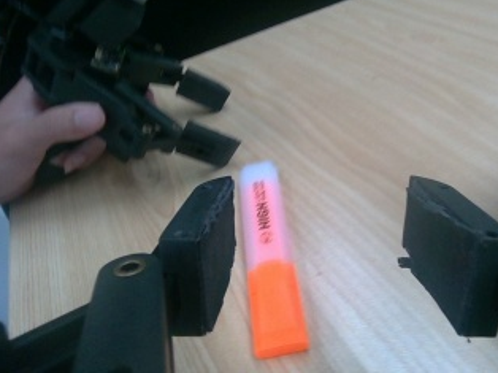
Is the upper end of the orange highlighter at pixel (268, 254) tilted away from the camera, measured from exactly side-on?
yes

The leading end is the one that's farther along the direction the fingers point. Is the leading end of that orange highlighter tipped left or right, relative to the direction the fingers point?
left

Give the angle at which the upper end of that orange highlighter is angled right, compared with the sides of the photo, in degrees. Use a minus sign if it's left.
-8

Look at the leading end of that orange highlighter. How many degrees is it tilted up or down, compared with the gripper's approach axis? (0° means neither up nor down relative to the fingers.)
up by 30°

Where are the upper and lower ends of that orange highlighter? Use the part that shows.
(255, 163) and (282, 355)

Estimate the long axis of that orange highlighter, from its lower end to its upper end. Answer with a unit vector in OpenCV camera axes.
[-0.08, -0.74, 0.67]

